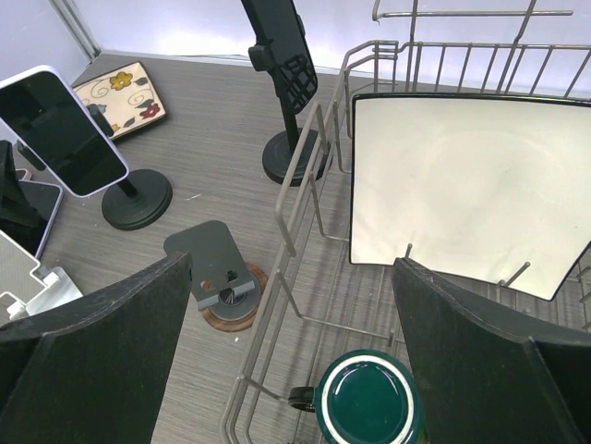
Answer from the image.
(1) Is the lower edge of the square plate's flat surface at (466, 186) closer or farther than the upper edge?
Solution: Farther
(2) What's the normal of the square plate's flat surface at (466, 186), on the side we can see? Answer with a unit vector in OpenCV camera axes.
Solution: x=-0.27, y=0.74, z=-0.62
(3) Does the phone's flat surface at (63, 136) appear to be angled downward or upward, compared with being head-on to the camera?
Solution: Down
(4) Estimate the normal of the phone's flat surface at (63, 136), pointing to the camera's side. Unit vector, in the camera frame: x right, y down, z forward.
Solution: x=0.49, y=0.60, z=-0.64
